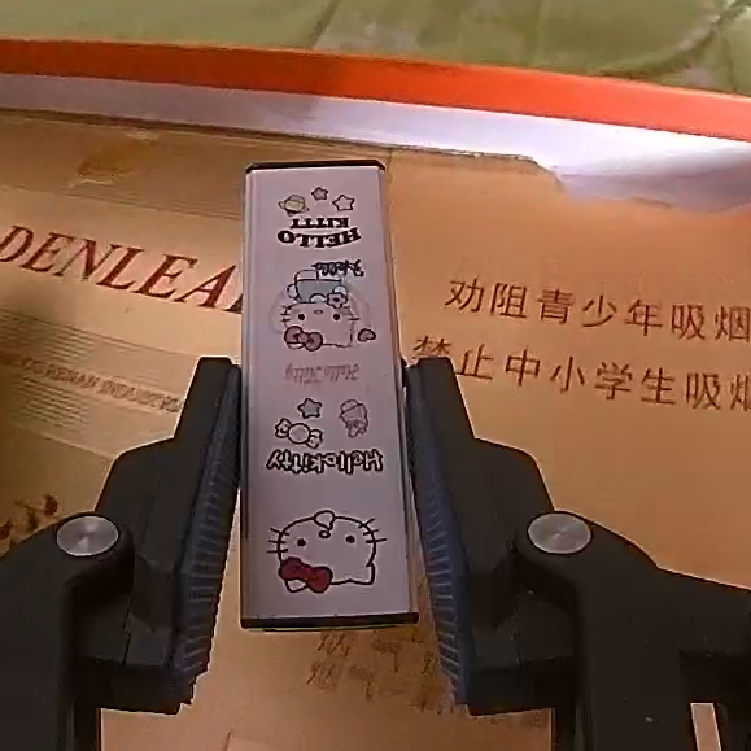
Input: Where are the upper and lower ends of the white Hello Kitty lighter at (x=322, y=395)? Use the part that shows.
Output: (x=317, y=162) and (x=328, y=626)
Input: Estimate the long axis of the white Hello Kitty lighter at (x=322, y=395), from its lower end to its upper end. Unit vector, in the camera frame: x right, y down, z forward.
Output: [-0.05, -0.94, 0.33]
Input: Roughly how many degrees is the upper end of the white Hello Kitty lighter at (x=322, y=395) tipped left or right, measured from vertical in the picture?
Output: 1° left
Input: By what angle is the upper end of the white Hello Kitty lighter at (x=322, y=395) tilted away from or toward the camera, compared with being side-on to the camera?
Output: 20° away
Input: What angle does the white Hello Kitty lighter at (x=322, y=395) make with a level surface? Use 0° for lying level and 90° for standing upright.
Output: 1°
